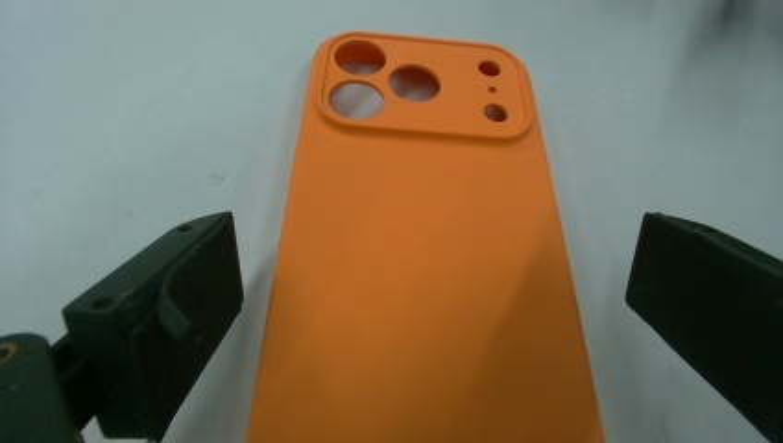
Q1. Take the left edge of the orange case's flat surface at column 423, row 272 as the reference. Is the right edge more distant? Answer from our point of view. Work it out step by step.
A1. Normal (right, down, forward): x=0.08, y=-0.48, z=-0.88
Result: Yes

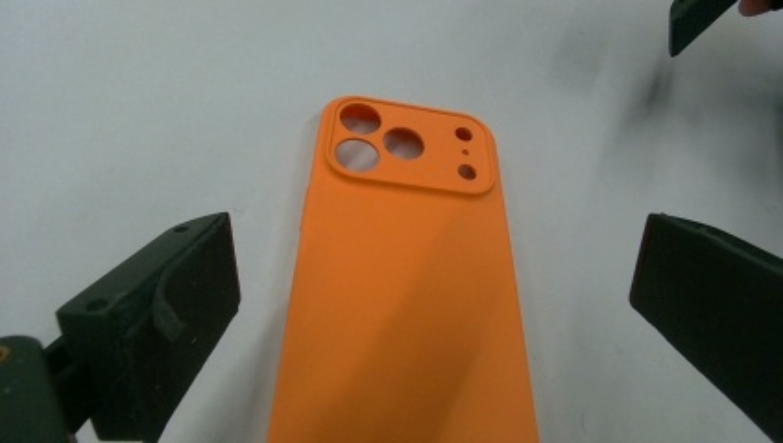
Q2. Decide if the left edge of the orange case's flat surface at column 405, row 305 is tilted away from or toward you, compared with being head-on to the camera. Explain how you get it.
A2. Normal (right, down, forward): x=0.18, y=-0.51, z=-0.84
Result: Toward

